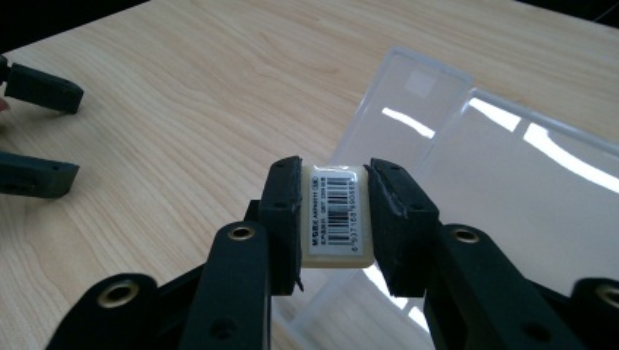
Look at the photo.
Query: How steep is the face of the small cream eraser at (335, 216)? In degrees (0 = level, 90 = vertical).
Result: 13°
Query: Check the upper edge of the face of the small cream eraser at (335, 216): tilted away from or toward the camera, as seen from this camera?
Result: away from the camera
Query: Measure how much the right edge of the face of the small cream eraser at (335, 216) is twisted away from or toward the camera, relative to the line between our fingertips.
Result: 2° away from the camera
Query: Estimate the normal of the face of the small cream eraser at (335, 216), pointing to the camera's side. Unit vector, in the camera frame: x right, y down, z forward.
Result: (0.05, -0.44, -0.90)
